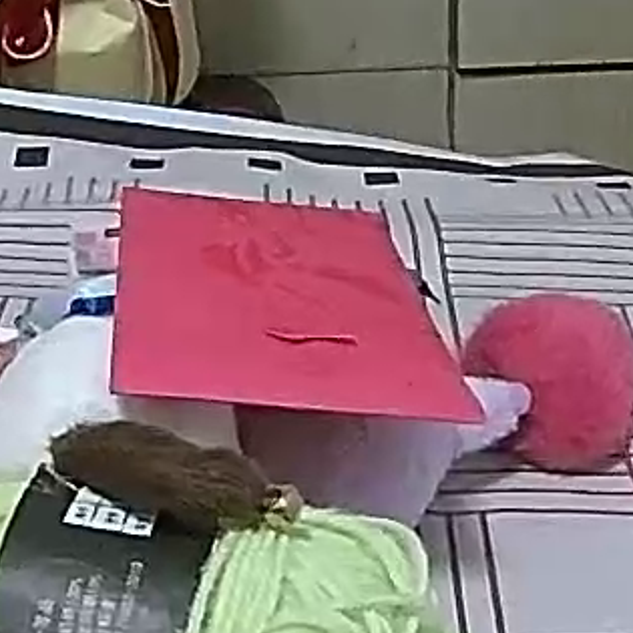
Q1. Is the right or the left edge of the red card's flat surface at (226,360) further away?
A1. the right edge

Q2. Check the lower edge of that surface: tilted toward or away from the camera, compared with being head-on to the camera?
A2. toward the camera

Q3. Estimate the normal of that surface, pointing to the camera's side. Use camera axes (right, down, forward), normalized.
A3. (0.11, -0.94, -0.32)

